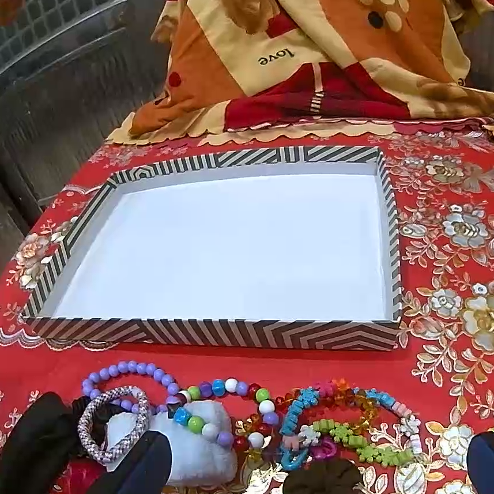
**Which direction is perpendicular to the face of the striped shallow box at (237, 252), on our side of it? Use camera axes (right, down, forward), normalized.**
(-0.21, -0.72, -0.66)

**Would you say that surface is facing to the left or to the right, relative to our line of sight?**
left

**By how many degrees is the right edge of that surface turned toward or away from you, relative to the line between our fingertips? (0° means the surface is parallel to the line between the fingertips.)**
4° toward

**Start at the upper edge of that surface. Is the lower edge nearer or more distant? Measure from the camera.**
nearer

